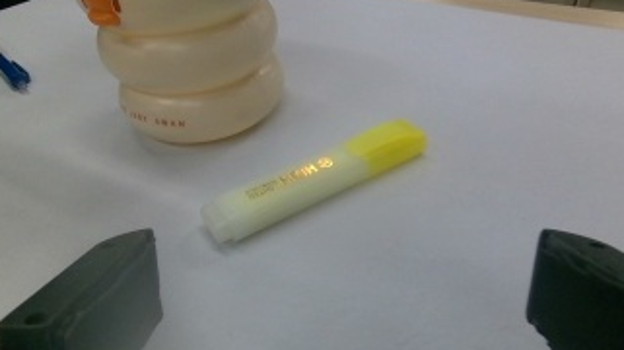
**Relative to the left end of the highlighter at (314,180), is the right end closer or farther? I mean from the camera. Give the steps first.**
Ends: right (422,129); left (208,230)
Axis, left to right (right, down, forward): x=0.83, y=-0.39, z=0.39
Result: farther

